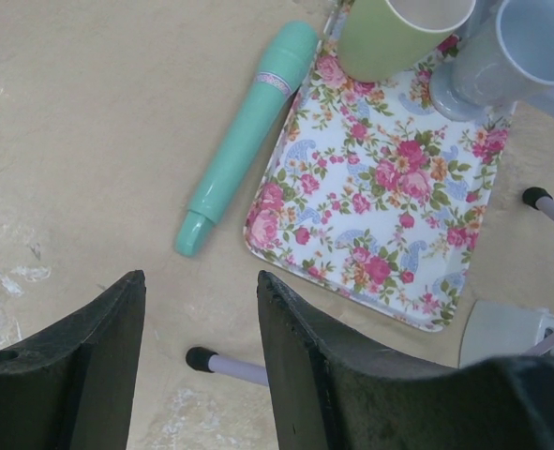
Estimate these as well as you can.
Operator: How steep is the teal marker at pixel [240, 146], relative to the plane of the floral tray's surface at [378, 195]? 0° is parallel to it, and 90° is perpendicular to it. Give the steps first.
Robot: Ends: lower [182, 254]; upper [305, 22]
Axis, upper to lower (right, down, forward): [-0.43, 0.88, -0.20]
Other normal: [0.29, -0.15, -0.94]
Result: 4 degrees.
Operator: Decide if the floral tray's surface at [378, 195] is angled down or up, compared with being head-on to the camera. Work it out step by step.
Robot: Normal (right, down, forward): [0.29, -0.15, -0.94]
Result: Up.
